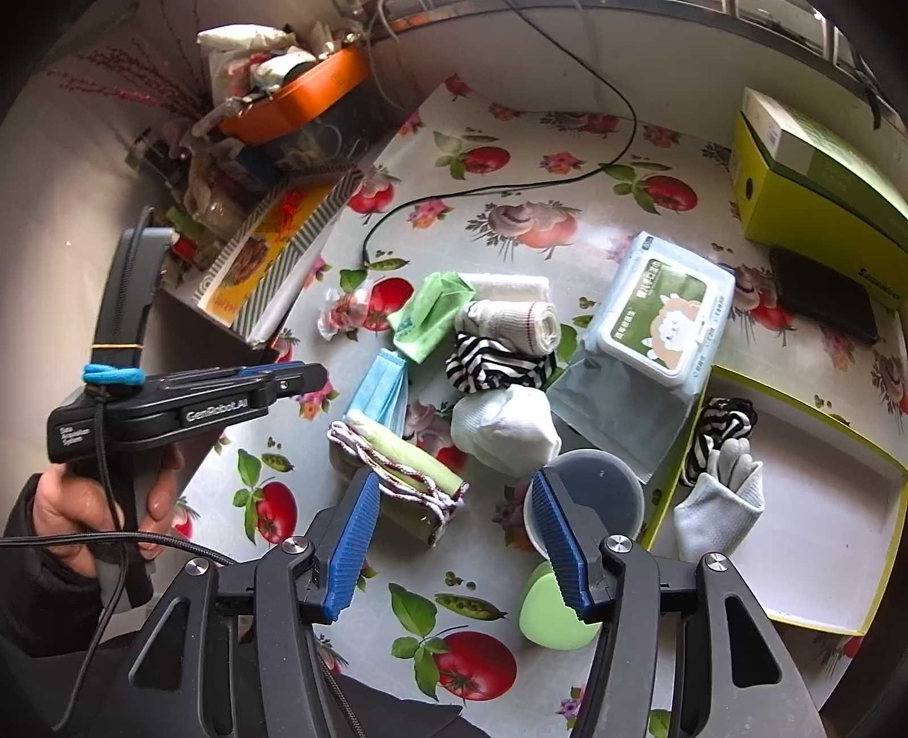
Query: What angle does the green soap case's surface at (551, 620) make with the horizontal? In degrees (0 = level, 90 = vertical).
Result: 0 degrees
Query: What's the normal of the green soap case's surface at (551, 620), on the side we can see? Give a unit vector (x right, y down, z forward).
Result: x=-0.32, y=-0.39, z=-0.86
